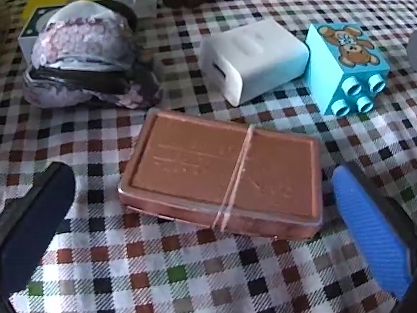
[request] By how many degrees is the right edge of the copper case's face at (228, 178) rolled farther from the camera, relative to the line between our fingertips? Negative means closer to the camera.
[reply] 1
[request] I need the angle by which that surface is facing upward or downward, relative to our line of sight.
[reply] up by 26°
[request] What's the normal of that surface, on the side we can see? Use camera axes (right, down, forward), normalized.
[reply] [0.05, -0.49, -0.87]
